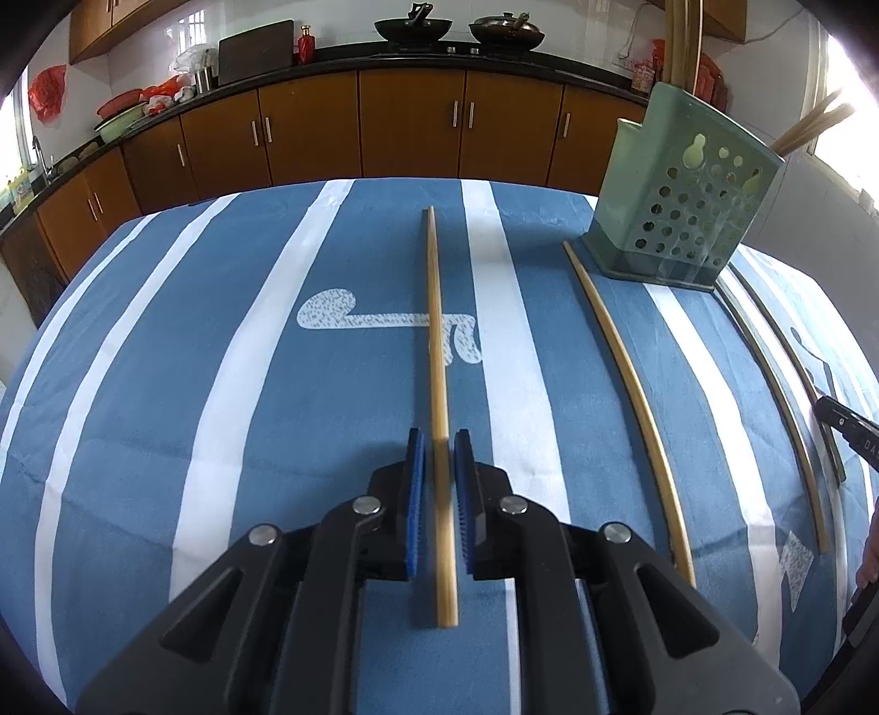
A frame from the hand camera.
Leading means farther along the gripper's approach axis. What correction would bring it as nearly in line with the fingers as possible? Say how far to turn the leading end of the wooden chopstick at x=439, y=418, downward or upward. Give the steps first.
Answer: Ends: upper x=430, y=205; lower x=448, y=627
Axis, lower to upper (right, down, forward): x=-0.04, y=-0.78, z=0.63
Fingers: x=-0.01, y=-0.26, z=0.97
Result: turn it downward by 36 degrees
